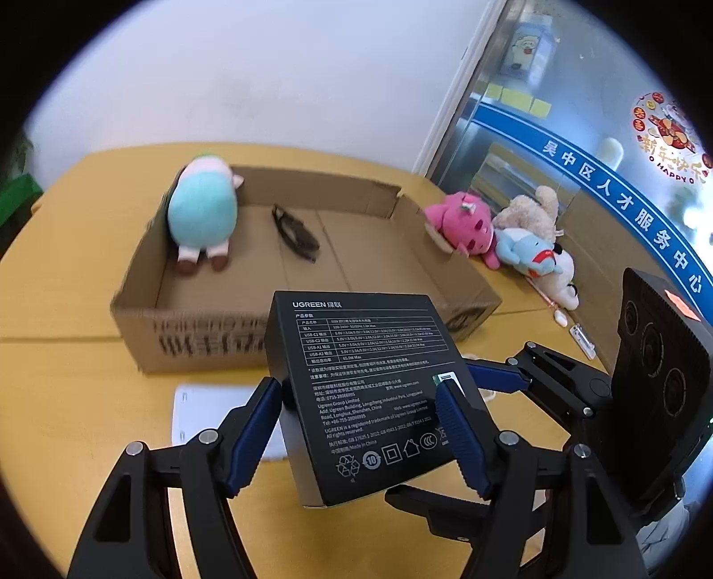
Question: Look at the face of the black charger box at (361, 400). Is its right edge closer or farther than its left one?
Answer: Farther

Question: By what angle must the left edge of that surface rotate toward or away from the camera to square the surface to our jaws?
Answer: Turn it away from the camera by 20 deg

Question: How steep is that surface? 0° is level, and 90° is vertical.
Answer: 8 deg

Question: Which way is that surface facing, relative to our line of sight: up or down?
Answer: Up

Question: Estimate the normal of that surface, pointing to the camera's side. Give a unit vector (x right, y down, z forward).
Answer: x=0.34, y=-0.61, z=-0.71

